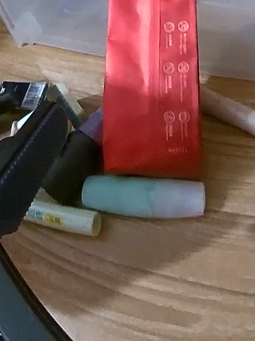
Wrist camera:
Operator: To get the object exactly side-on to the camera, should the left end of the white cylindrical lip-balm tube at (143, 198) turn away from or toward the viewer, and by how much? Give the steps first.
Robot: Ends: left (81, 192); right (204, 198)
Axis, right to left (right, down, forward): x=-0.96, y=-0.03, z=0.26
Result: turn it toward the viewer by 13 deg
